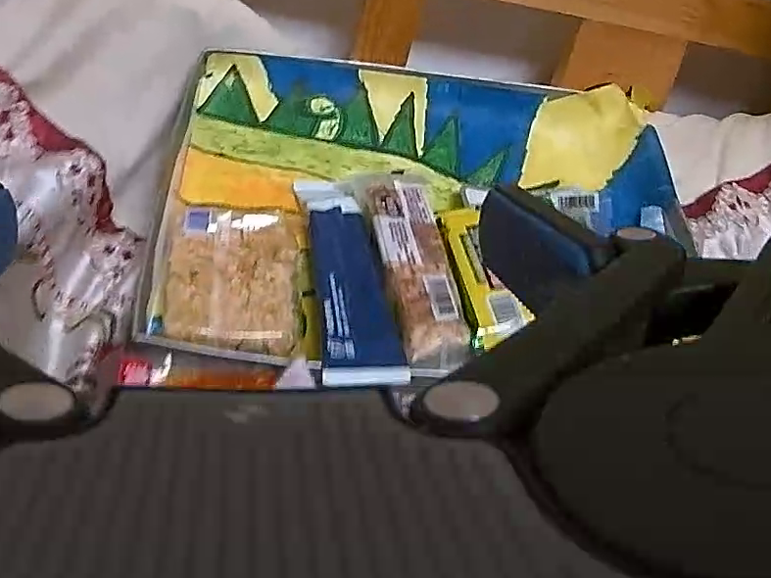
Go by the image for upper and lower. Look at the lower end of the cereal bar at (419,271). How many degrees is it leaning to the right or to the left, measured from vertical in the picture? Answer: 14 deg right
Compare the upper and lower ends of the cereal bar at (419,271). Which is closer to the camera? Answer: Lower
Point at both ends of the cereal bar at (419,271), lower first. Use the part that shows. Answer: (443,371) and (393,170)
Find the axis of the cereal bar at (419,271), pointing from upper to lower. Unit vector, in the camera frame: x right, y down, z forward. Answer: (0.18, 0.83, -0.52)
